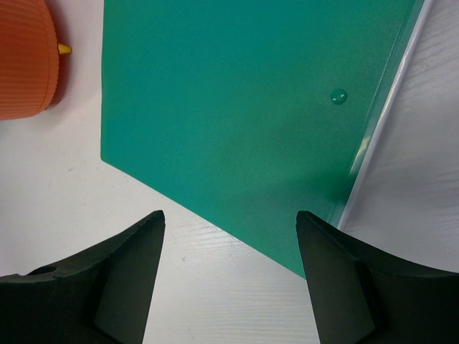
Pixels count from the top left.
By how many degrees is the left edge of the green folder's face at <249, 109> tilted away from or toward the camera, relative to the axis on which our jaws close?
34 degrees away
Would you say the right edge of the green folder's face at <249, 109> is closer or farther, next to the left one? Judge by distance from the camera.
closer
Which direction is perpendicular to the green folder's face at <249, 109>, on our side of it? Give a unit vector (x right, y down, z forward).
x=-0.57, y=0.19, z=-0.80
